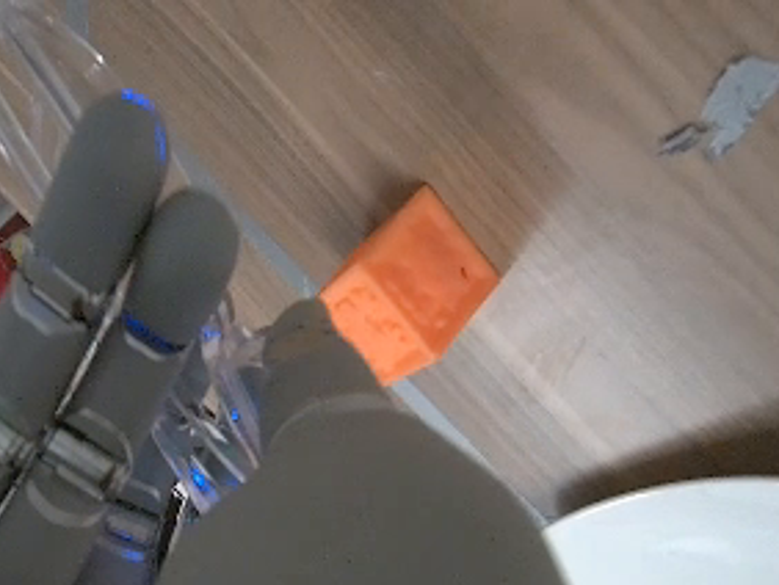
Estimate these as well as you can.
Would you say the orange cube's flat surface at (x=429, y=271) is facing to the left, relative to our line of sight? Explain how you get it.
Normal (right, down, forward): [0.54, -0.31, -0.78]
Result: nope
